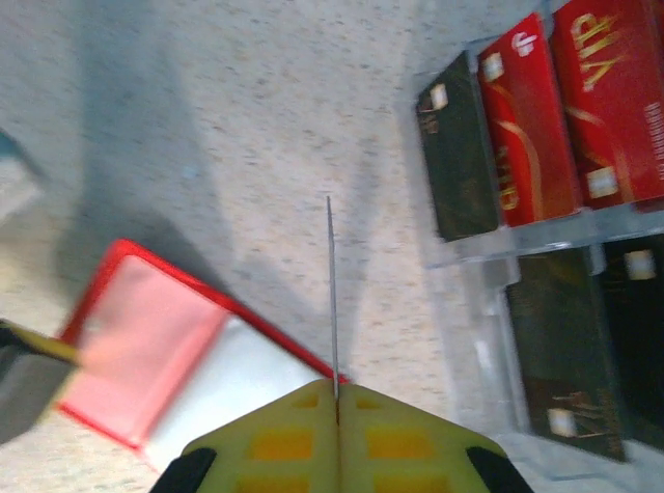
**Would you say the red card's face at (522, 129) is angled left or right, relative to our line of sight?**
left

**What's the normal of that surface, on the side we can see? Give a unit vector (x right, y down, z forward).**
x=-0.87, y=0.08, z=-0.49

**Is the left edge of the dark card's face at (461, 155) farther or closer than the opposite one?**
farther

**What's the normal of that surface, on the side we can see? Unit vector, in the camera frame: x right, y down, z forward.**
x=-0.94, y=0.11, z=-0.31

